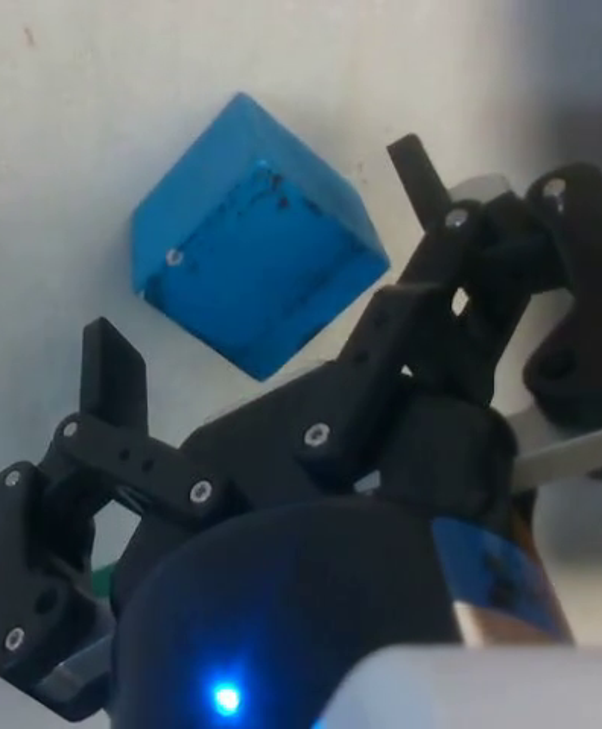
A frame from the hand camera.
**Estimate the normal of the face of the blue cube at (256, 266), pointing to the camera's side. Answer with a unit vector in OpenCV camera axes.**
(0.12, 0.57, -0.81)

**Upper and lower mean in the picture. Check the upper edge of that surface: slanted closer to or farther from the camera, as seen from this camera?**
closer

